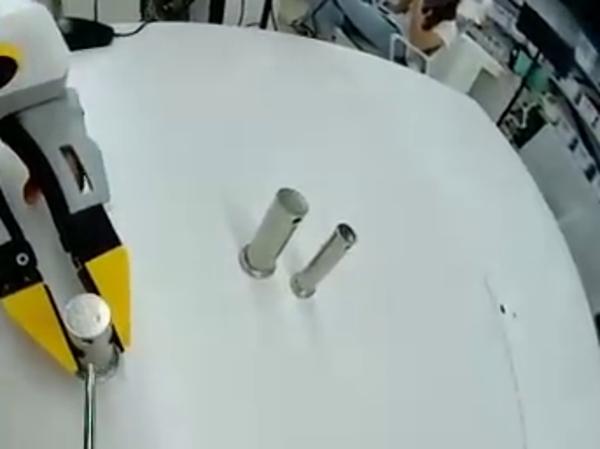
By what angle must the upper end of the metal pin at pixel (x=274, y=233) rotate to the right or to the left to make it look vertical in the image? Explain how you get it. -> Ends: upper (x=296, y=191); lower (x=250, y=274)
Result: Turn it 29° left.
